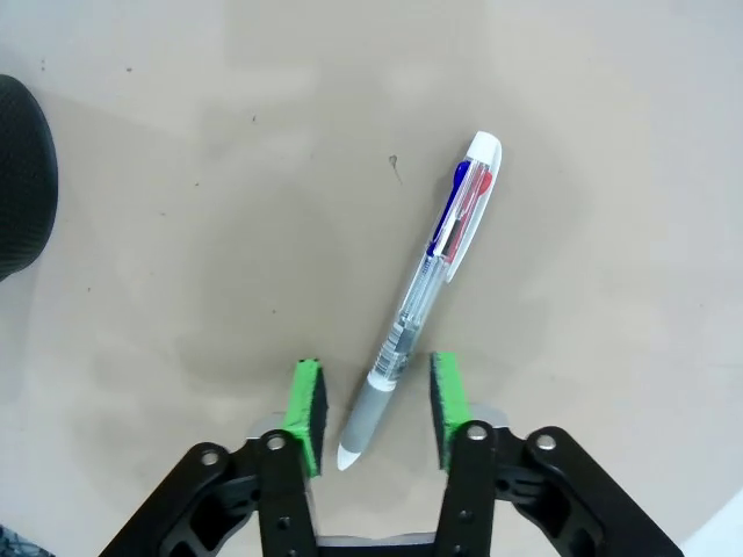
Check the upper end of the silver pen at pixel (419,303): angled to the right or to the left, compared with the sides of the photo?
to the right

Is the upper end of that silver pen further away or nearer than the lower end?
nearer

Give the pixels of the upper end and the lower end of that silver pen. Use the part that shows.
(493,135) and (340,469)

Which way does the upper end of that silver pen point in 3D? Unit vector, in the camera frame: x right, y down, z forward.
[0.35, -0.87, -0.34]

